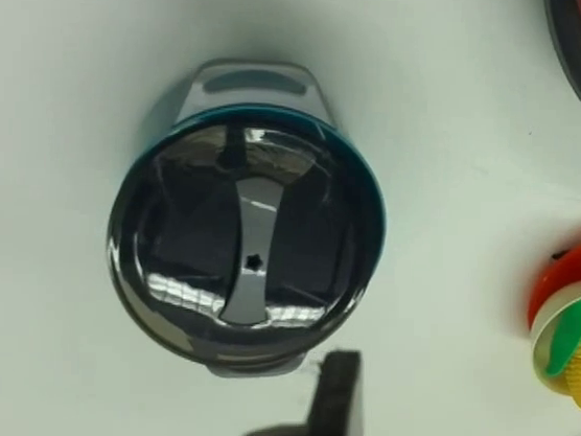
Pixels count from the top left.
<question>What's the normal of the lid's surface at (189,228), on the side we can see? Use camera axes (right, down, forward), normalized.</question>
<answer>x=0.09, y=0.38, z=-0.92</answer>
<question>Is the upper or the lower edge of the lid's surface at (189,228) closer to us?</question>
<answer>upper</answer>
